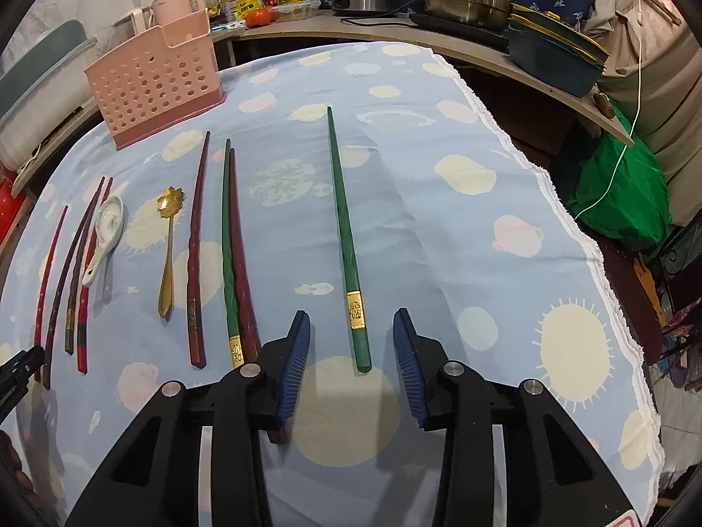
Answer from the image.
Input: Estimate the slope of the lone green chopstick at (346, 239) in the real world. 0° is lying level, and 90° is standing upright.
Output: 1°.
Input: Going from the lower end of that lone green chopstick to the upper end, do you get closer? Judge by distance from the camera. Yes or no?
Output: No.
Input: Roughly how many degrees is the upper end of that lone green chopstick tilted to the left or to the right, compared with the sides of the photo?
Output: 8° to the left.
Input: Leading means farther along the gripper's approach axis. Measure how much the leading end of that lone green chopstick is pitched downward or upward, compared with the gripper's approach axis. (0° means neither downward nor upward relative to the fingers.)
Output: 41° upward.
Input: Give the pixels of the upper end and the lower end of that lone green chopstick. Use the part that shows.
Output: (328, 106) and (364, 372)
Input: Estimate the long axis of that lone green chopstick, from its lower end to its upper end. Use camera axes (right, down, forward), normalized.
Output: [-0.12, -0.84, 0.53]
